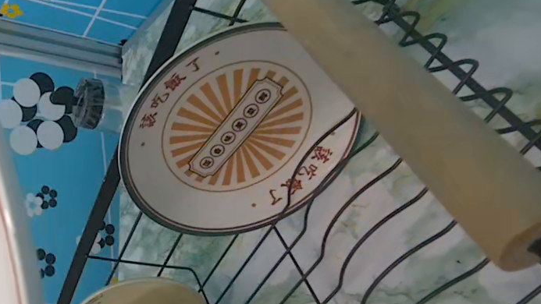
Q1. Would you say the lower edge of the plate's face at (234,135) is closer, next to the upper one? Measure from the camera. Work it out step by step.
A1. Normal (right, down, forward): (0.29, 0.62, -0.73)
Result: nope

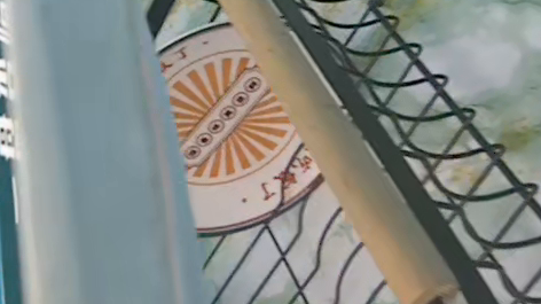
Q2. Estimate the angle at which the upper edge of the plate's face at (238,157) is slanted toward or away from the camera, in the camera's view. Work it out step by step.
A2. Normal (right, down, forward): (0.26, 0.65, -0.72)
Result: 42 degrees toward

